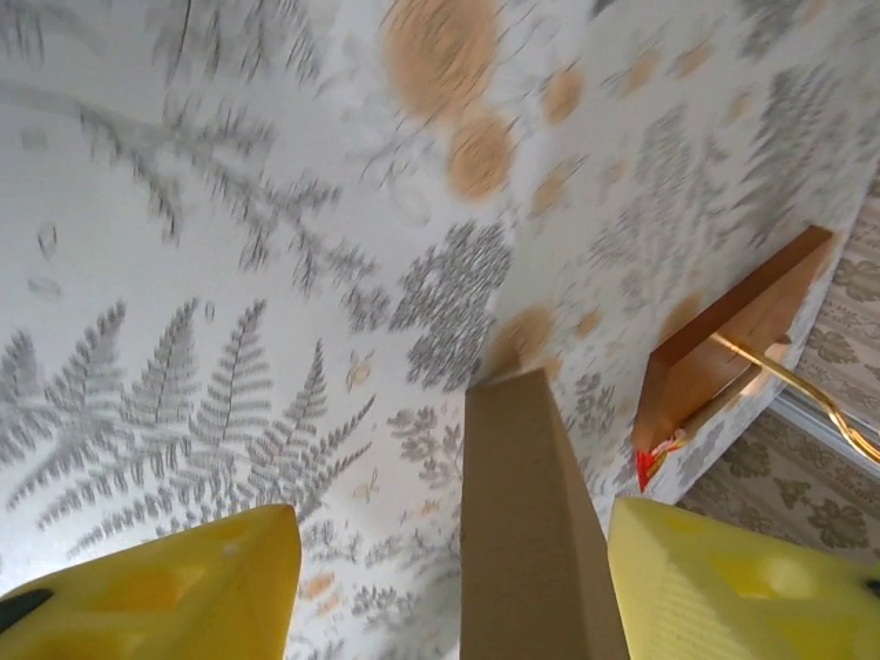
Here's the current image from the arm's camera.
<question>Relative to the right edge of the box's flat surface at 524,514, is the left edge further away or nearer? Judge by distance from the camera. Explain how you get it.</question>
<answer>Normal (right, down, forward): [-0.30, -0.83, -0.46]
Result: further away</answer>
